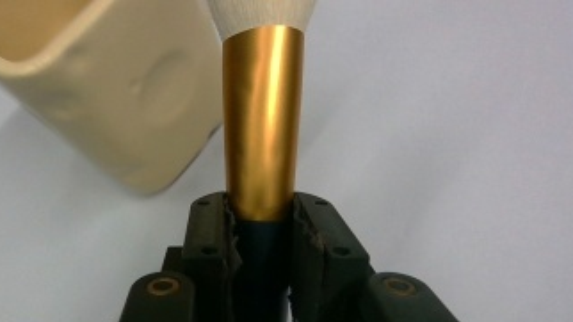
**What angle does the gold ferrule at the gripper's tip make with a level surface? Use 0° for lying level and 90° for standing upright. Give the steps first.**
Ends: upper (262, 26); lower (260, 219)
Axis, lower to upper (right, down, forward): x=0.02, y=-0.99, z=-0.11
Up: x=-0.06, y=-0.43, z=-0.90
Result: 32 deg

